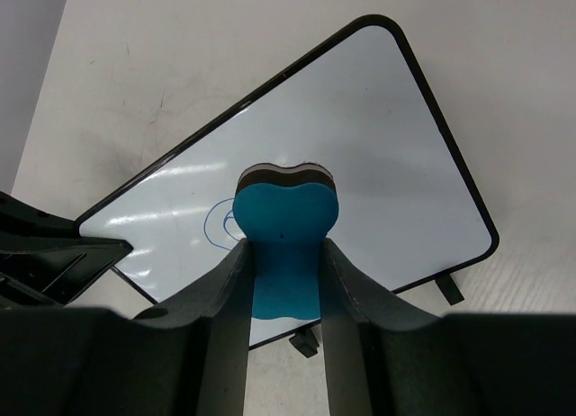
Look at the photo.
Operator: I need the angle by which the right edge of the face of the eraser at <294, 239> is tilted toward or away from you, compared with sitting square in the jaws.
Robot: away by 2°
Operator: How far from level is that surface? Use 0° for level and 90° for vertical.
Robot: 41°
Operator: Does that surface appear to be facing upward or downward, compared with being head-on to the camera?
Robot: down
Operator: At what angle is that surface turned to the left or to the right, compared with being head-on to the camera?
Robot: right by 3°
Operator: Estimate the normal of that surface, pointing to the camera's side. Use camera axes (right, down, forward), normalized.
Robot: [0.03, 0.51, -0.86]
